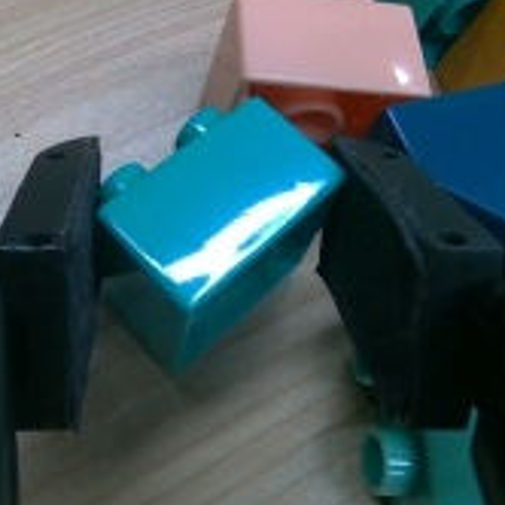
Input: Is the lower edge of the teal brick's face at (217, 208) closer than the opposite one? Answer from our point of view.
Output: Yep.
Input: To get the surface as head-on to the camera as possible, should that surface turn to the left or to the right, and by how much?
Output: Turn it 7° to the left.
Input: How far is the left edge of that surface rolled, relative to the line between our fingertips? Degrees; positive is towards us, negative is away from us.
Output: 1
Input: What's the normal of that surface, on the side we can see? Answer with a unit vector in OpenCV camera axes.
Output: x=0.16, y=-0.39, z=-0.91
